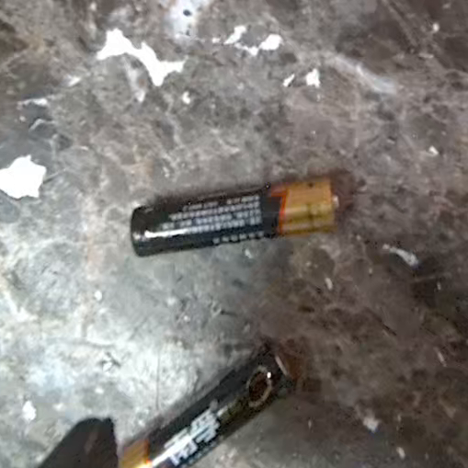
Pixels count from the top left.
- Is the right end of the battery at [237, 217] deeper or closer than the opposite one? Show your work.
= Ends: right [340, 203]; left [130, 231]
Axis, left to right (right, down, forward): [0.98, -0.11, -0.17]
Result: Closer
